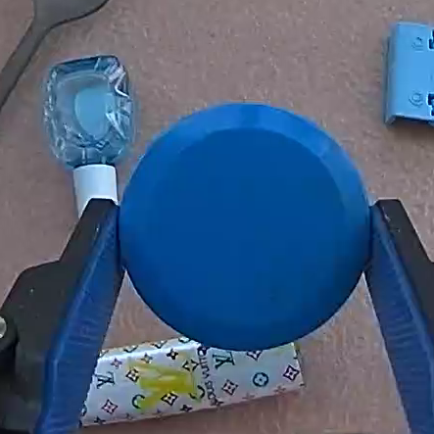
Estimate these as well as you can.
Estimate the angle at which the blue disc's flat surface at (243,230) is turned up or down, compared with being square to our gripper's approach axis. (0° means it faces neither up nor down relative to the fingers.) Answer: up by 22°
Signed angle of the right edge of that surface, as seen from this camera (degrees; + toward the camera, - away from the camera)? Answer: 0
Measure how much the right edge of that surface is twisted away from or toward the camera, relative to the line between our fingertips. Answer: 0°
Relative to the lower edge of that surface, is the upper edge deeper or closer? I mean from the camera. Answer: closer
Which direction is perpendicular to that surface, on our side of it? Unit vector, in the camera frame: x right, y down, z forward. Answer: [-0.04, 0.14, -0.99]
